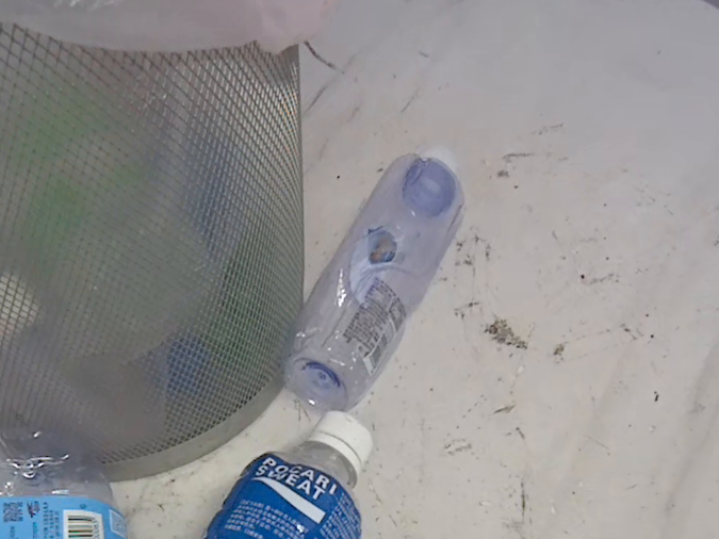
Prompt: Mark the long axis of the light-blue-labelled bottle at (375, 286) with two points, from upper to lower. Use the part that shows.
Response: (448, 153) and (309, 405)

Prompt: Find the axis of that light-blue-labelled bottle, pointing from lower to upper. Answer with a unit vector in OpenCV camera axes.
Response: [0.40, -0.63, 0.67]

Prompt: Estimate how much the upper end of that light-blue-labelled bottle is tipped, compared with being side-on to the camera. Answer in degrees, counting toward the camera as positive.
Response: -43

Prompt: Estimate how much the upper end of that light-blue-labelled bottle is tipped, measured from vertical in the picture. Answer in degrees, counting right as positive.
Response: 29

